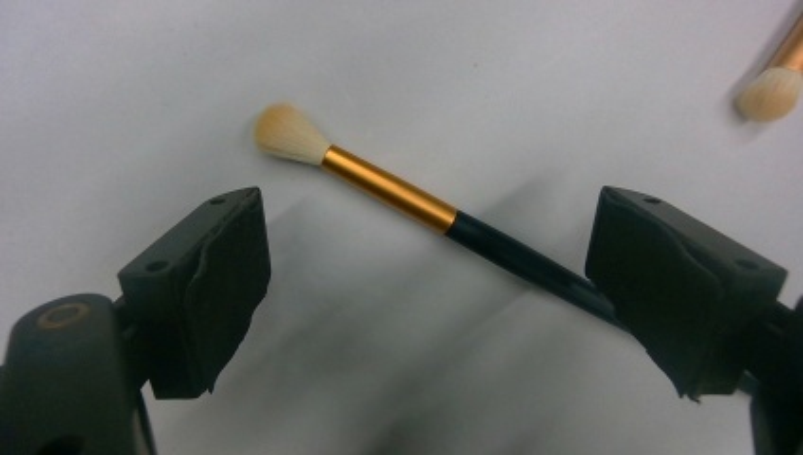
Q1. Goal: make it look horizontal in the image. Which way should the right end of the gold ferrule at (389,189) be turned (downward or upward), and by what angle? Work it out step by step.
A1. Ends: right (452,222); left (325,154)
Result: Turn it 28° up.

